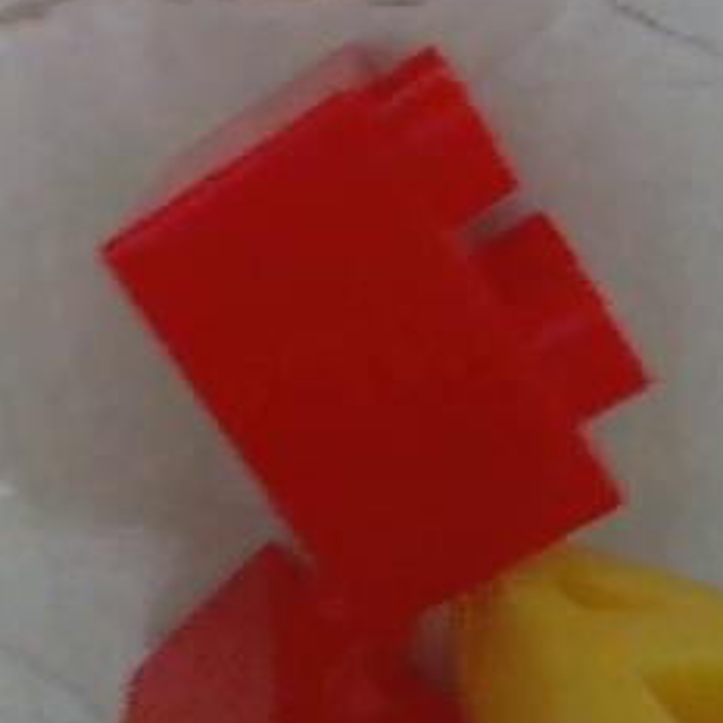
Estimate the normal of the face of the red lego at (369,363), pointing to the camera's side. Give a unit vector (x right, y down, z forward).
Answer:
x=0.03, y=0.36, z=-0.93
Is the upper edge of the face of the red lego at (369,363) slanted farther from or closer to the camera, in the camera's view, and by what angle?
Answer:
21 deg closer to the camera.
